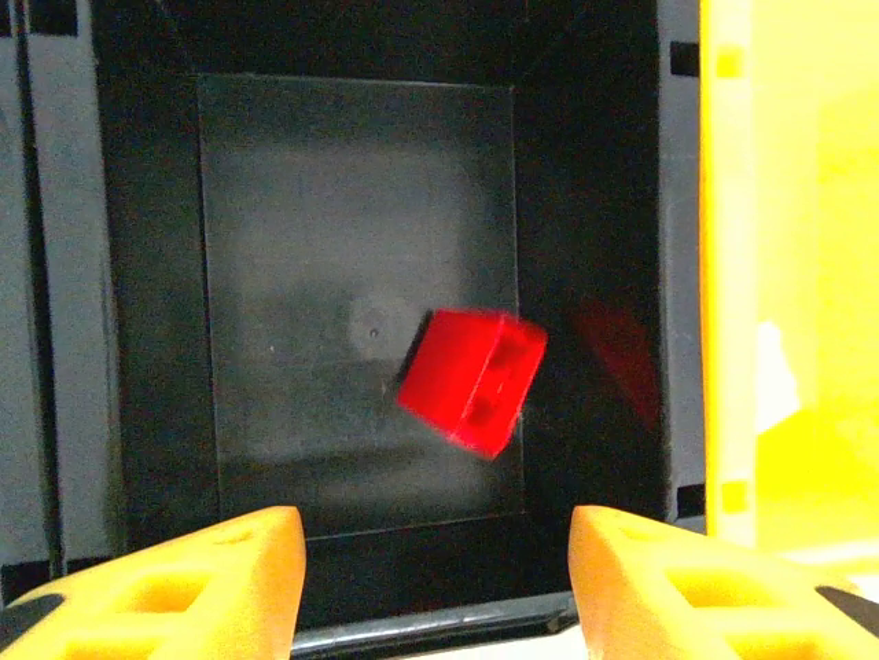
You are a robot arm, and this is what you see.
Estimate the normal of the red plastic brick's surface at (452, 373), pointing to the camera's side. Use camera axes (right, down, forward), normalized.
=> [-0.80, -0.37, -0.47]
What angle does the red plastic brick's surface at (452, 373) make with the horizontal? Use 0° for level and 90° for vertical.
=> 74 degrees.
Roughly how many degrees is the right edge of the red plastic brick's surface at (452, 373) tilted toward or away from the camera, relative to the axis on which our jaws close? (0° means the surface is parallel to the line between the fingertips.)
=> 54 degrees toward the camera.
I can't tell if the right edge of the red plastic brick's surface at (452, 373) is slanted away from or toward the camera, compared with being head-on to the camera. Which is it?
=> Toward the camera.
